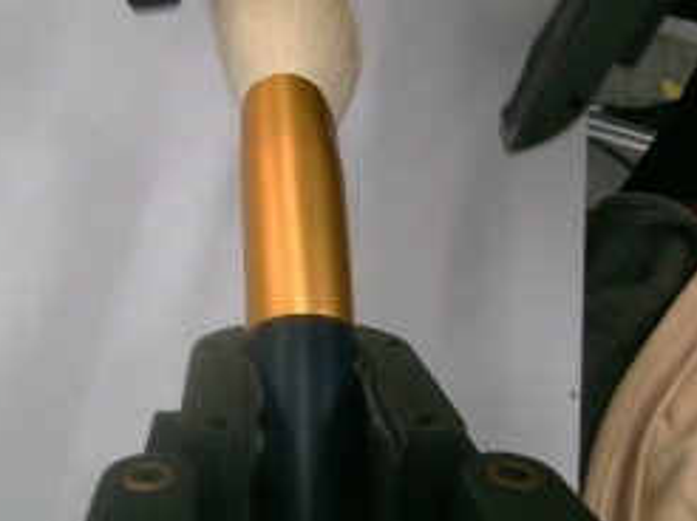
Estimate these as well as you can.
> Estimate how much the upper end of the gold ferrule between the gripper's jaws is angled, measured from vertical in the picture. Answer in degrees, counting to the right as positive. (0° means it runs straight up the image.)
-5
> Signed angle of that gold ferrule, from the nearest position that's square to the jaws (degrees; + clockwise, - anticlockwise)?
-3
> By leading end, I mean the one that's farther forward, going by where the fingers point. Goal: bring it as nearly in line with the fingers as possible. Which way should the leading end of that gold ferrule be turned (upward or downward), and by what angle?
turn it 53° down
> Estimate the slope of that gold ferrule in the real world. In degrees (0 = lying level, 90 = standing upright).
5°
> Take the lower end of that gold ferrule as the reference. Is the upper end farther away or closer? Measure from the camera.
farther away
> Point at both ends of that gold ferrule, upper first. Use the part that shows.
x=283, y=75 and x=306, y=325
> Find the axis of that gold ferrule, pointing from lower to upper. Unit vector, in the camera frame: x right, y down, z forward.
x=-0.12, y=-0.89, z=0.44
